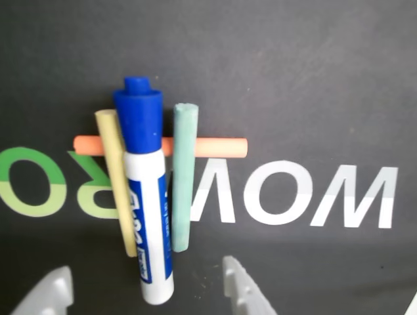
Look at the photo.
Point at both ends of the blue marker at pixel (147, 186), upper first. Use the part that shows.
(134, 77) and (160, 303)
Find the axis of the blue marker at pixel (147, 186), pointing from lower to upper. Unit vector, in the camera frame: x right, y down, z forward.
[0.02, -0.91, -0.42]
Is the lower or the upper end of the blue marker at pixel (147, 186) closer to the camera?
Upper
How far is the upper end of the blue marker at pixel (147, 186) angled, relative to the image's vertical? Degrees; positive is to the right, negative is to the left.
-6
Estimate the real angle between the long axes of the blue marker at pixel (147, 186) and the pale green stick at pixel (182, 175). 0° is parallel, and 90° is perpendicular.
4 deg
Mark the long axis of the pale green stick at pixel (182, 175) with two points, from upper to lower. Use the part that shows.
(186, 103) and (179, 251)
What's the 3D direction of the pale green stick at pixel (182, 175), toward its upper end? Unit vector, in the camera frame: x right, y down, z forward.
[0.09, -0.89, -0.45]
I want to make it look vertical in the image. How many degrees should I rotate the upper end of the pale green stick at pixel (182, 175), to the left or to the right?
Turn it left by 3 deg
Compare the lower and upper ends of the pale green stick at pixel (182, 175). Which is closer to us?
Upper
